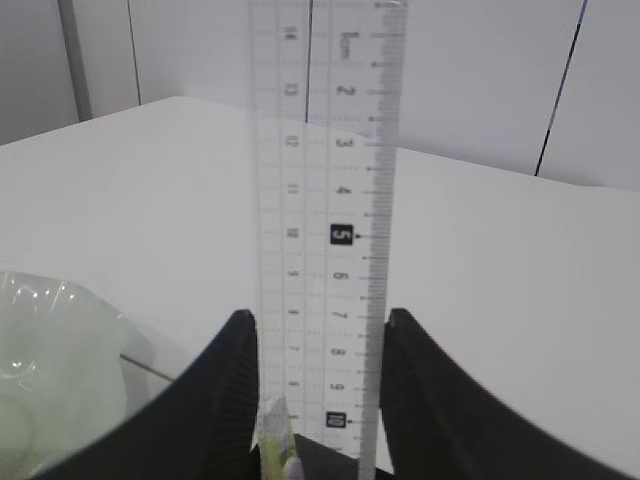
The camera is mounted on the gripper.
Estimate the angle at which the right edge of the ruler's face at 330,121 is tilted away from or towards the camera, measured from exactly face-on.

towards by 3°

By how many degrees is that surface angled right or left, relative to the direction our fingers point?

left by 6°

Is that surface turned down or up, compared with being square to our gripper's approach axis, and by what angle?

up by 8°

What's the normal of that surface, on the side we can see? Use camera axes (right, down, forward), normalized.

(-0.08, 0.33, -0.94)

